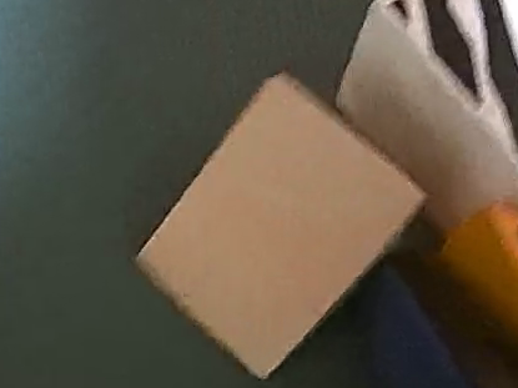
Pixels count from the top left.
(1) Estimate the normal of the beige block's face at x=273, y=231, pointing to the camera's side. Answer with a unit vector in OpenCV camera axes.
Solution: (-0.41, 0.13, -0.90)
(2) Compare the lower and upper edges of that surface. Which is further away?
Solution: the lower edge
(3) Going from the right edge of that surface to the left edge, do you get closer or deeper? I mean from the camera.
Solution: deeper
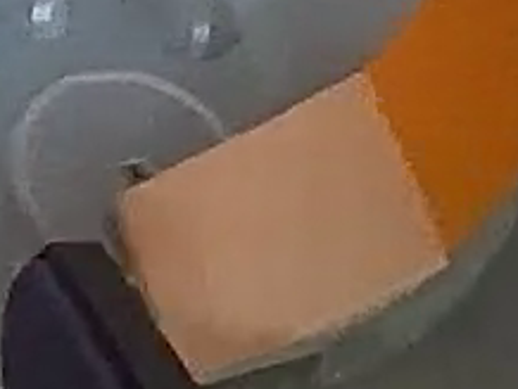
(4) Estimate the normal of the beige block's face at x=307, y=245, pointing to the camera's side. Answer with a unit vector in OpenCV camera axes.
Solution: (-0.12, -0.21, -0.97)
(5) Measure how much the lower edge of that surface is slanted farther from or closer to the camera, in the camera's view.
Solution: 10° closer to the camera
